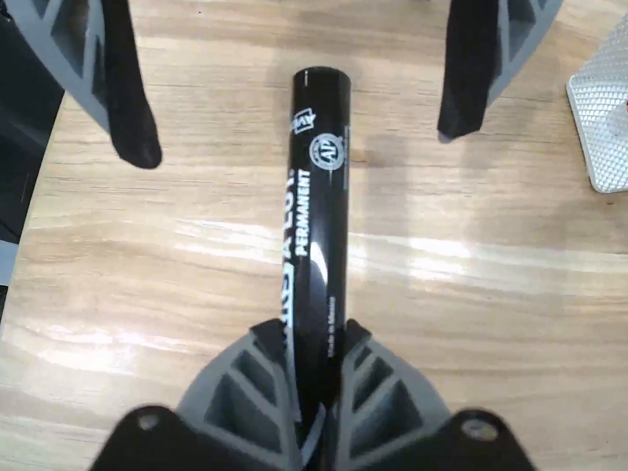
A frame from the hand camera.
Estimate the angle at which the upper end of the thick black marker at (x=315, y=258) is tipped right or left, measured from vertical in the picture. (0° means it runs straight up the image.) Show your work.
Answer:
Ends: upper (x=320, y=66); lower (x=310, y=459)
Result: right by 1°
